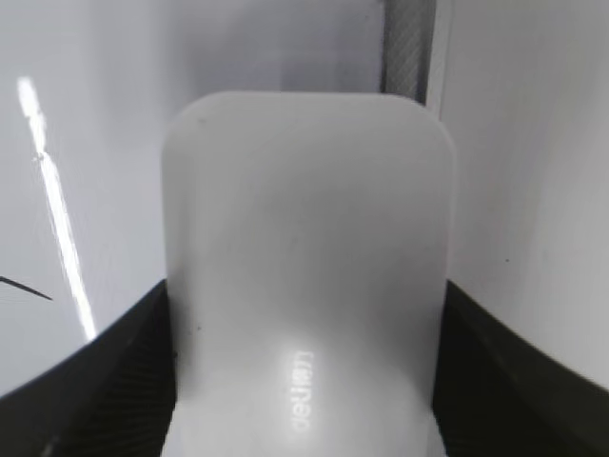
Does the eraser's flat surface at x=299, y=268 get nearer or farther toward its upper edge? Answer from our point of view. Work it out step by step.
Normal (right, down, forward): [-0.01, 0.25, -0.97]
Result: Nearer
